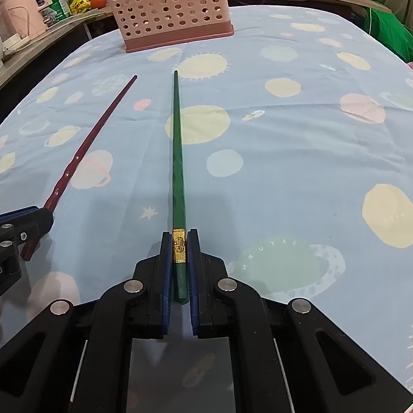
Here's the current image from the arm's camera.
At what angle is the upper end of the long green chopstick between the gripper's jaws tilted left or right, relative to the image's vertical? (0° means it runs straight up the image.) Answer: left by 1°
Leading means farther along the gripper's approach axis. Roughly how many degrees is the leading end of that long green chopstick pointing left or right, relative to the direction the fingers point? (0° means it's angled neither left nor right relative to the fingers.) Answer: left by 2°
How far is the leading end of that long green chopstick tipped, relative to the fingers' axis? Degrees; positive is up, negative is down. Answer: 35
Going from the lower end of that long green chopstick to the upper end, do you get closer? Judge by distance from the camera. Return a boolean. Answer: false
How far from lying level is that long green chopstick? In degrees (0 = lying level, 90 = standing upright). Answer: 2°
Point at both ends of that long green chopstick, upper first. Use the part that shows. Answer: [175, 70] and [181, 304]
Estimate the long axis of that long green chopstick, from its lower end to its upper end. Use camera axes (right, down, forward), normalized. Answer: (-0.09, -0.82, 0.56)
